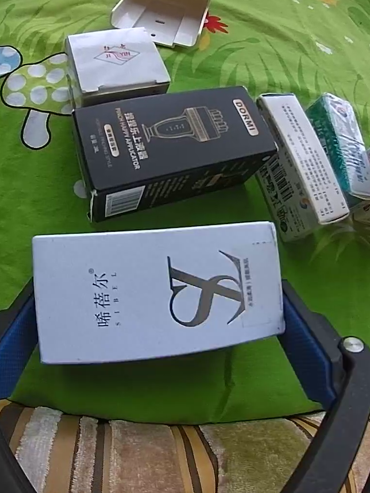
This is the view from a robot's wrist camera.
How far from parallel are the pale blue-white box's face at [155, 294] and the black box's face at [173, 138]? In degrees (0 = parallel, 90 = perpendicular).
4°
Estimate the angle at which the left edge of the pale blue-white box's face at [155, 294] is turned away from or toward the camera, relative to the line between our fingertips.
Toward by 7°
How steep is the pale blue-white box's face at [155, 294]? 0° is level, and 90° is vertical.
5°
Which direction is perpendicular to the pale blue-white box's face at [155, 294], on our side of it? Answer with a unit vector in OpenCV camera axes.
x=0.23, y=-0.12, z=-0.97
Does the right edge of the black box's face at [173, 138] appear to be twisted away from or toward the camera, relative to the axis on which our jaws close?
Away
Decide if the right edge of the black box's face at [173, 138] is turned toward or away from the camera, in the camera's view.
Away
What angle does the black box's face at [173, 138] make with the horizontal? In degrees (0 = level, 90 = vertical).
2°
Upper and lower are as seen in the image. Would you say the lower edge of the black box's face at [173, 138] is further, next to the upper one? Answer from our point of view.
Nope
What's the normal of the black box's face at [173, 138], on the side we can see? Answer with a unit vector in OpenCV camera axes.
x=0.26, y=-0.18, z=-0.95
